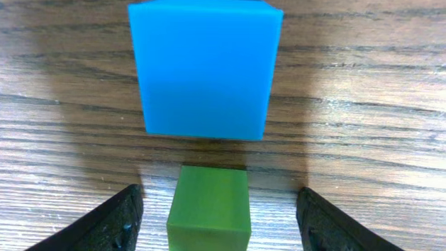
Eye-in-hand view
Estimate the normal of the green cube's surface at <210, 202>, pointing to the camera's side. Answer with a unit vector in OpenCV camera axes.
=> (0.07, -0.84, -0.53)
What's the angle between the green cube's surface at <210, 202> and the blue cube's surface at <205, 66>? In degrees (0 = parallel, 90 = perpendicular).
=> 89°
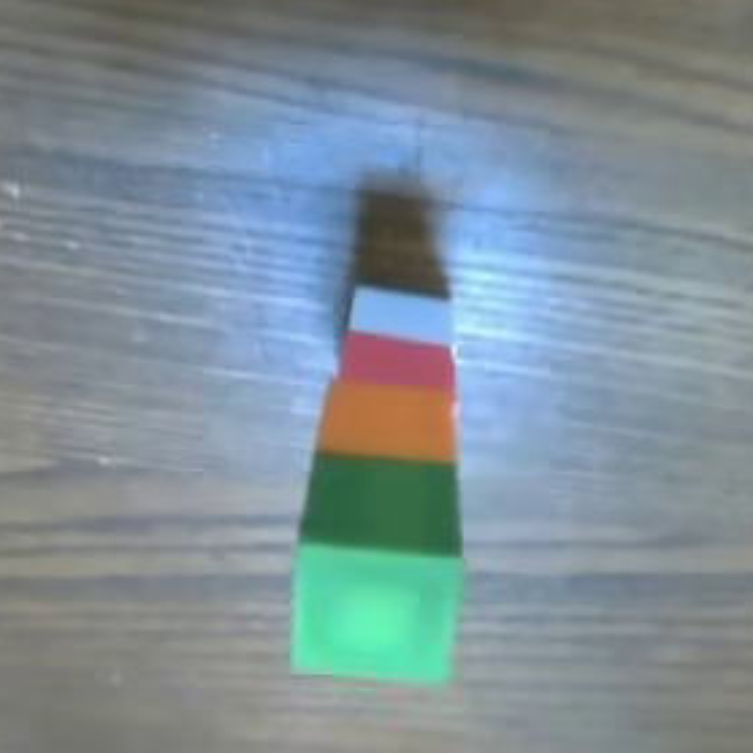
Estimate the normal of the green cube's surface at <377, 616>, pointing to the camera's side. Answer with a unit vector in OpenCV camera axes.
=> (-0.06, 0.40, -0.91)
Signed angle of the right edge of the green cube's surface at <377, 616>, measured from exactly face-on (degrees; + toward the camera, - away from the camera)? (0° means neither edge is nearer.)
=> 4
